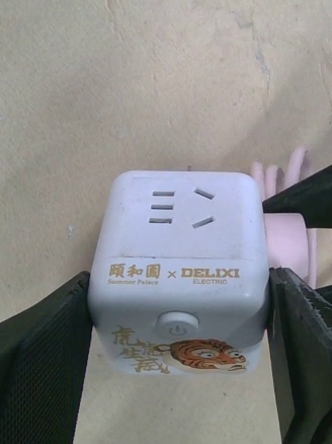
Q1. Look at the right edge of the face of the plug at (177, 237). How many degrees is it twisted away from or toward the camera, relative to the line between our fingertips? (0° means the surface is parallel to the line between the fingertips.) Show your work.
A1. Normal (right, down, forward): [-0.08, -0.61, -0.79]
Line between the fingertips: [1.00, 0.01, -0.09]
Result: 0 deg

